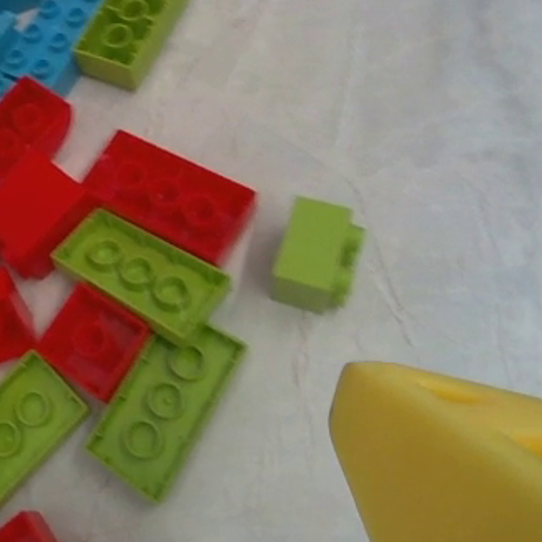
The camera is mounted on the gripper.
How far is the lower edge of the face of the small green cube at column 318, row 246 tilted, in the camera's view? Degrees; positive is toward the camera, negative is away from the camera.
18
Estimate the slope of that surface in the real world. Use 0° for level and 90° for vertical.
2°
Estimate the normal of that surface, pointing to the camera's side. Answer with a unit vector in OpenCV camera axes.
x=0.04, y=-0.27, z=-0.96
